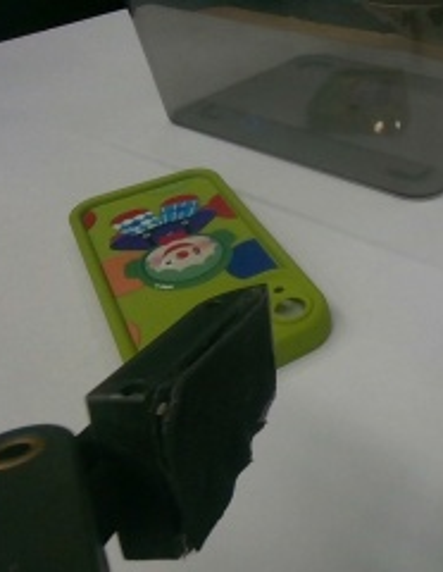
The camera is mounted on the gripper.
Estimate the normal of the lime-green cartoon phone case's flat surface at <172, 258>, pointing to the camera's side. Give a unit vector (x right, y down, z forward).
x=-0.26, y=-0.74, z=-0.62

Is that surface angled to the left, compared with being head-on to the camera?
Yes.

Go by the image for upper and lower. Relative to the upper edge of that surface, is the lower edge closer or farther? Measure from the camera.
Closer.

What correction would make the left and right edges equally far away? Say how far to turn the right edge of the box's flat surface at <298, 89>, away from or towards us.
Turn it away from us by 45 deg.

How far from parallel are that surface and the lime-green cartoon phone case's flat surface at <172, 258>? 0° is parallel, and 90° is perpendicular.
89 deg.

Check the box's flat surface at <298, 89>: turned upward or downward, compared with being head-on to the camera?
Down.

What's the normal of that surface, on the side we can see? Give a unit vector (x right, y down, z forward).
x=-0.71, y=0.57, z=-0.40

